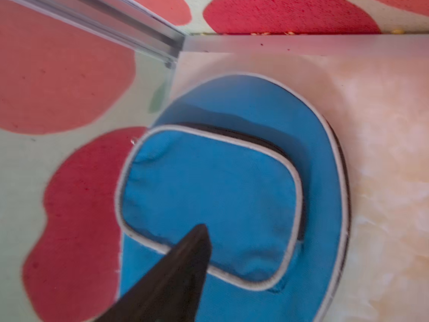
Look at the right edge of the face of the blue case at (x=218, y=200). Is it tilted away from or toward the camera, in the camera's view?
Toward the camera.
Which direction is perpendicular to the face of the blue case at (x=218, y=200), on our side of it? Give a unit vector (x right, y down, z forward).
(-0.59, -0.04, -0.81)
